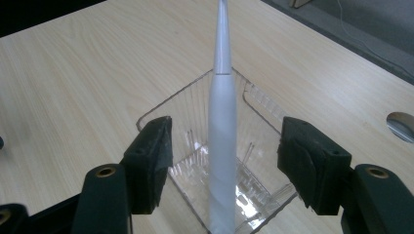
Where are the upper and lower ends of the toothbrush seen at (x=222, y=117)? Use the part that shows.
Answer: (x=221, y=0) and (x=223, y=233)
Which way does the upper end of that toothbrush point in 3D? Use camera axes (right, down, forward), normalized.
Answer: (-0.02, -1.00, -0.07)
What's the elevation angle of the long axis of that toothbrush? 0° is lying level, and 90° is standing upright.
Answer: 38 deg.
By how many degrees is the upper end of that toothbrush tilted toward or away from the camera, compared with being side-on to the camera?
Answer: Toward by 6 deg.
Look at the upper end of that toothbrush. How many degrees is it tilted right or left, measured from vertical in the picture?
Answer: Left by 1 deg.
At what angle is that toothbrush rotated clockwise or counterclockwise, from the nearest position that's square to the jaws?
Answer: Counterclockwise by 1 deg.
